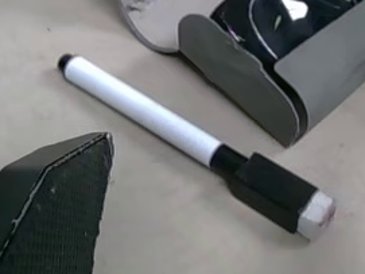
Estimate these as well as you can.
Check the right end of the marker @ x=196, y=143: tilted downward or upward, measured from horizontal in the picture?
down

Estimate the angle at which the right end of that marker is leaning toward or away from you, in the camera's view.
toward by 29°

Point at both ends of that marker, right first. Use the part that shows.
x=328, y=225 and x=61, y=58

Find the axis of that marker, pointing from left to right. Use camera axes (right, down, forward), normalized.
[0.75, 0.47, -0.47]

